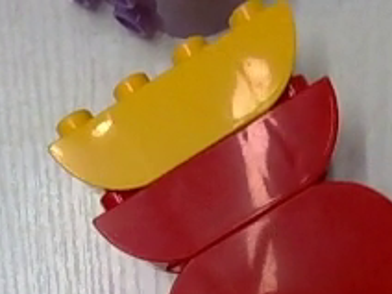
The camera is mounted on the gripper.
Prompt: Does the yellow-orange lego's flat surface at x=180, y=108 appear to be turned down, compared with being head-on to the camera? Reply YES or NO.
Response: NO

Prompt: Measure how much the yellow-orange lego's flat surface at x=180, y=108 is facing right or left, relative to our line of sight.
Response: Left by 8°.

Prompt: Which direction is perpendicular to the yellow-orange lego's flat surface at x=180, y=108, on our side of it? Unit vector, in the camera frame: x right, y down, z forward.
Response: x=-0.11, y=-0.25, z=-0.96

